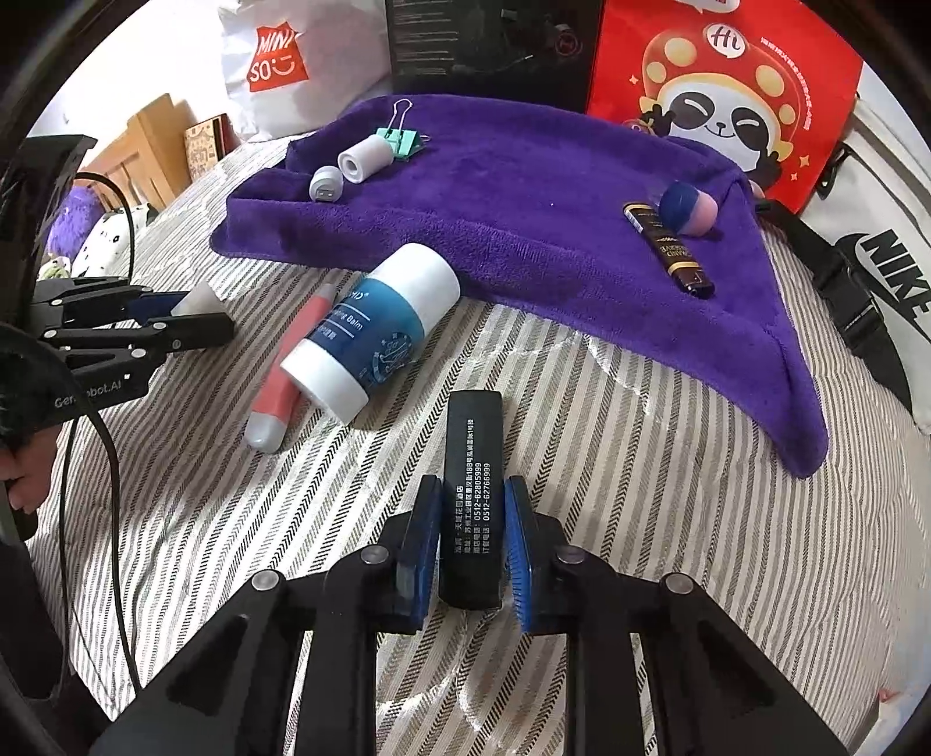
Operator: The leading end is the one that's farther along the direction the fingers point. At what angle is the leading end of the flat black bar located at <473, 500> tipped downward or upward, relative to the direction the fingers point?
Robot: 47 deg up
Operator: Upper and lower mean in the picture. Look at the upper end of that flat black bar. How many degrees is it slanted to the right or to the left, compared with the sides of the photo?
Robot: 2 deg right
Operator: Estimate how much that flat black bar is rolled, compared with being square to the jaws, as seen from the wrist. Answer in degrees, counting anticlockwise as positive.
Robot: -2
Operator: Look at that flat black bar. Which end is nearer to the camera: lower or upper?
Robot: Lower
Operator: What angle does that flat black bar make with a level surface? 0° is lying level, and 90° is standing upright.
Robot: 1 deg
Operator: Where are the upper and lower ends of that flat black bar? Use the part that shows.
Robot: <476, 389> and <469, 610>
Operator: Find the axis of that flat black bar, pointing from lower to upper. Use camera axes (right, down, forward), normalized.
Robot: [0.04, -0.86, 0.51]
